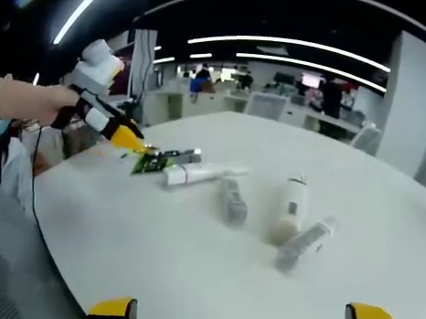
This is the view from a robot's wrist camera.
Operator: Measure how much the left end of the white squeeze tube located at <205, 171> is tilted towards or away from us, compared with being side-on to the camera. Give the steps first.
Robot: Ends: left <164, 176>; right <247, 168>
Axis, right to left (right, down, forward): x=-0.84, y=0.04, z=-0.54
Result: 32° towards
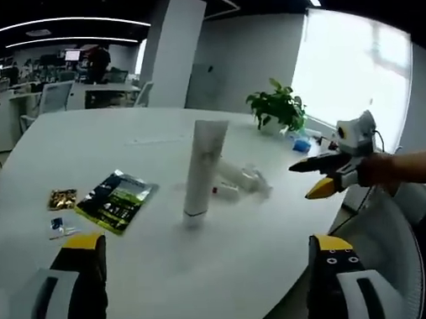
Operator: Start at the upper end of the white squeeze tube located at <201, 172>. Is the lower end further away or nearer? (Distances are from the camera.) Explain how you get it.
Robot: Ends: lower <192, 227>; upper <211, 118>
Axis, upper to lower (right, down, forward): x=-0.18, y=0.90, z=0.40
Result: further away
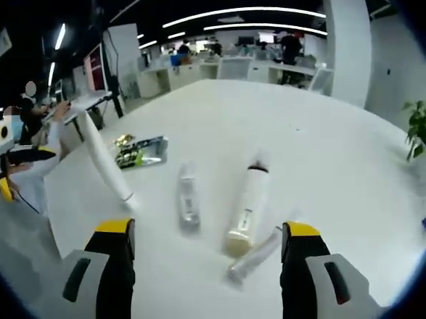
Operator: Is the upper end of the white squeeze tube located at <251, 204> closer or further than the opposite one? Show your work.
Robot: Ends: upper <263, 150>; lower <234, 256>
Axis, lower to upper (right, down, forward): x=0.35, y=-0.64, z=0.68
Result: further
